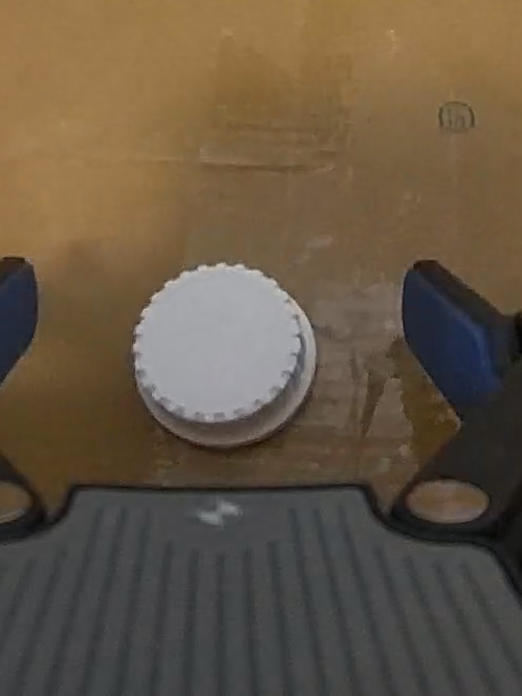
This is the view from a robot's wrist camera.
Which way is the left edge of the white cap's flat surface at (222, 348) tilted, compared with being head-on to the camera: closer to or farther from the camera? farther from the camera
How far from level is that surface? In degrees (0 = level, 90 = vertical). 1°
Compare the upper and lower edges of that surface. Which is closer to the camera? the lower edge
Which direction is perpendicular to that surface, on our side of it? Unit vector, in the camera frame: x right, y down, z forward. (-0.12, -0.32, -0.94)
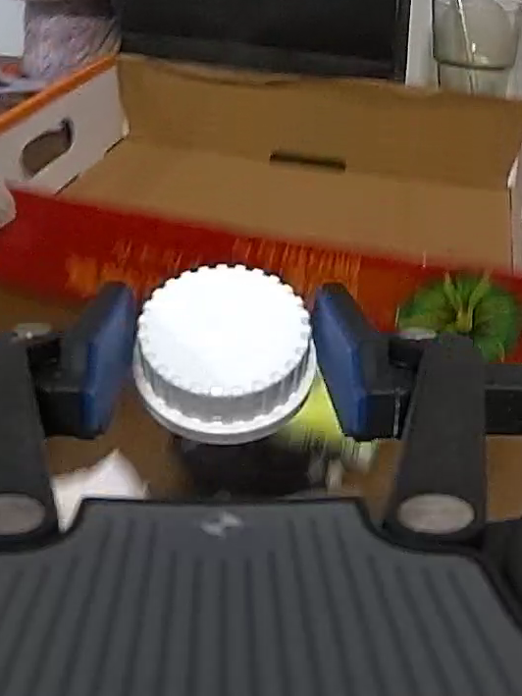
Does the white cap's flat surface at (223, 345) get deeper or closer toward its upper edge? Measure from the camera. deeper
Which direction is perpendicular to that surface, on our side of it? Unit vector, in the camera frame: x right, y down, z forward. (0.03, -0.54, -0.84)
